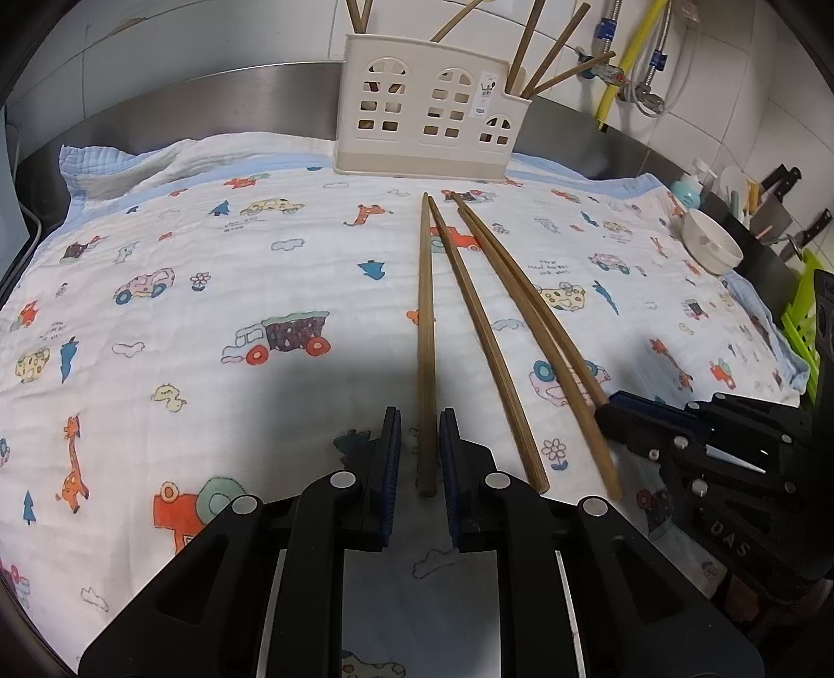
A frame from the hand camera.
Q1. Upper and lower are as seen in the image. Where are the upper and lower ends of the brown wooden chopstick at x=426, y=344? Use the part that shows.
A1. x=423, y=193 and x=428, y=496

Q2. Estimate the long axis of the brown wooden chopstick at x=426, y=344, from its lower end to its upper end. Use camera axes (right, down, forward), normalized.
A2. (0.01, -0.77, 0.63)

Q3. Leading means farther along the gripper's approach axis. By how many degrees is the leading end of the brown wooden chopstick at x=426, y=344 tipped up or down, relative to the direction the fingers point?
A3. 35° up

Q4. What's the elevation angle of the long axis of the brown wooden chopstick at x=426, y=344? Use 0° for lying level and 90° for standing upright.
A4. 0°

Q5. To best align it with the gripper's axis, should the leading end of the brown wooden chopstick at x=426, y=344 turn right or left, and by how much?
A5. 0°

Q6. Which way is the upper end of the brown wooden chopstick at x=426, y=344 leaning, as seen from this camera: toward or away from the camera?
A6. away

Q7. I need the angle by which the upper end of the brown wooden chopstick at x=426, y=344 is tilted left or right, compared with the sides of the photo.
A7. 1° left

